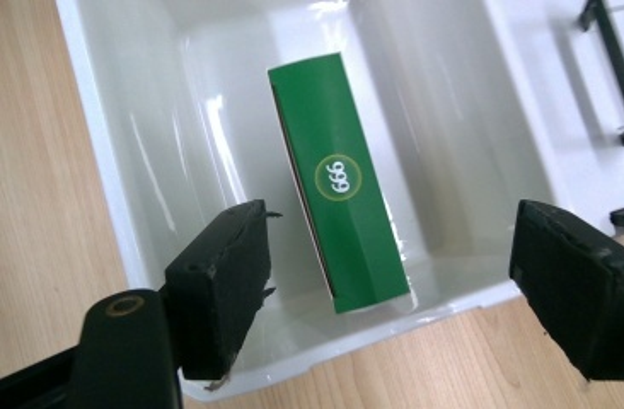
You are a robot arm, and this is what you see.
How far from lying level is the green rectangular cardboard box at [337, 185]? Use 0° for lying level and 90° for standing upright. 1°
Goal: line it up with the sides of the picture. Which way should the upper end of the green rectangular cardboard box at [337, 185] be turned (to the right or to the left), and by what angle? turn it 16° to the right
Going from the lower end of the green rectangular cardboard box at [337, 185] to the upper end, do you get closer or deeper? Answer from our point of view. deeper
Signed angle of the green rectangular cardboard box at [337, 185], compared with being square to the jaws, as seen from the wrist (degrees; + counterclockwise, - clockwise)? 17
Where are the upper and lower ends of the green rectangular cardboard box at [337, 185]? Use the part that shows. [303, 61] and [371, 304]
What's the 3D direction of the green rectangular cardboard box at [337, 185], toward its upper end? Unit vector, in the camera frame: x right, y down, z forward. x=-0.26, y=-0.96, z=0.10
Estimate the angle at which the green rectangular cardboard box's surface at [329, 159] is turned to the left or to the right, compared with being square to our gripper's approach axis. 4° to the right
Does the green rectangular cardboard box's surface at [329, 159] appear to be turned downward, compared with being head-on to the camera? nope
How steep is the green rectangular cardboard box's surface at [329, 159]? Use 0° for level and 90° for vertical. 1°
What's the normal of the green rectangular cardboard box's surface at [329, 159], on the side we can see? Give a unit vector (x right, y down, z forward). x=-0.06, y=-0.10, z=-0.99
